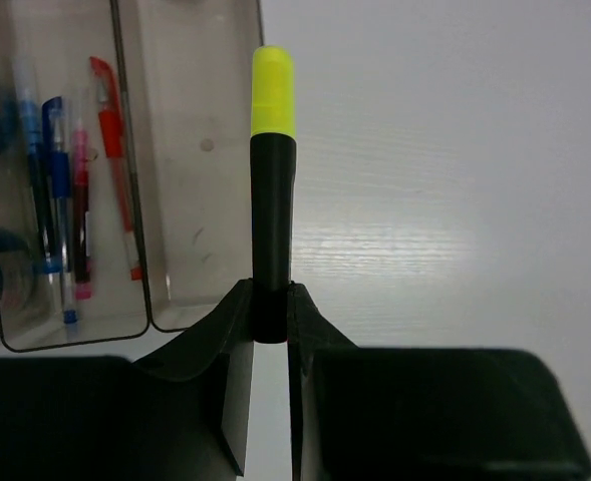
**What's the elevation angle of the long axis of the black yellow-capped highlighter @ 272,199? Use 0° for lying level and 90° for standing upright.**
0 degrees

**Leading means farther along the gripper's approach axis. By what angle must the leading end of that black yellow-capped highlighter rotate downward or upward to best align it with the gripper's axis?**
turn it 42 degrees downward

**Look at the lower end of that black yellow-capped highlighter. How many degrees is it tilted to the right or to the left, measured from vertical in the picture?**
2 degrees to the left

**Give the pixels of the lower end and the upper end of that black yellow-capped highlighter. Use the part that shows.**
268,342 and 276,46

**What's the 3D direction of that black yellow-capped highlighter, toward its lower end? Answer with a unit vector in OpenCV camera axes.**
(-0.03, 1.00, 0.03)

